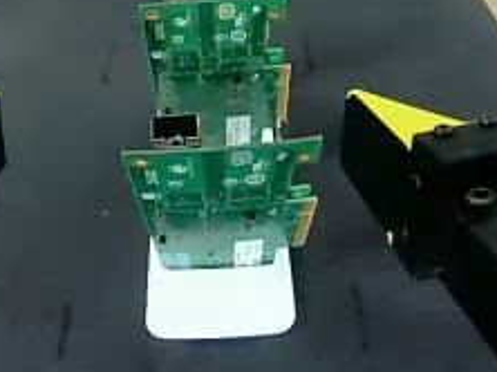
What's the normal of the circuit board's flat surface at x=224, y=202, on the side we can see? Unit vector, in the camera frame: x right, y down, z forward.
x=0.10, y=0.86, z=-0.49
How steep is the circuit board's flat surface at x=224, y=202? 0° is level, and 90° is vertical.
89°
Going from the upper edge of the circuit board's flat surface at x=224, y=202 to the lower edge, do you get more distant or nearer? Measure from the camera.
more distant
